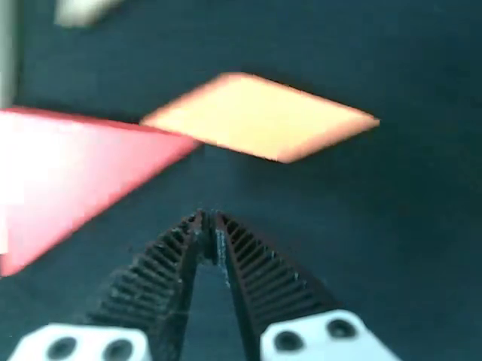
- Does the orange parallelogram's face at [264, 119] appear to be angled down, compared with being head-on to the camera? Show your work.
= Normal (right, down, forward): x=0.02, y=0.37, z=-0.93
Result: Yes
